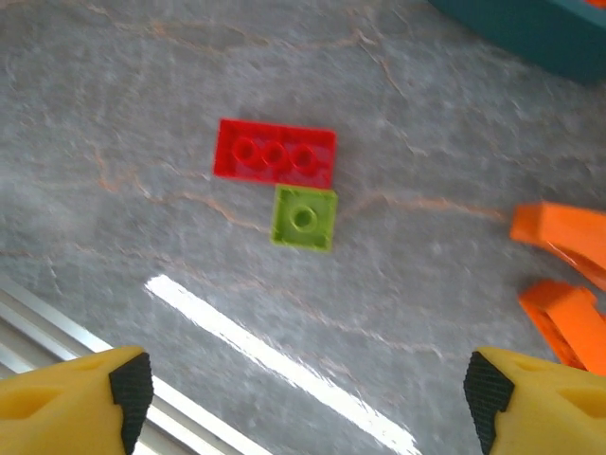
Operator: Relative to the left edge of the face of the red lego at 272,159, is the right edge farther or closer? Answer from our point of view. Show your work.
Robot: Normal (right, down, forward): [-0.09, 0.05, -0.99]
Result: closer
